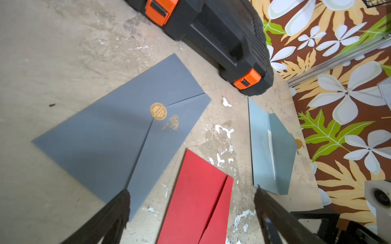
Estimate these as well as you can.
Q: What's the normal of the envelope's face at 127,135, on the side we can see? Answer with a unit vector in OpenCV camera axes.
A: x=0.61, y=-0.30, z=-0.73
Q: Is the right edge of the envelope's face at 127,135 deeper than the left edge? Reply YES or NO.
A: YES
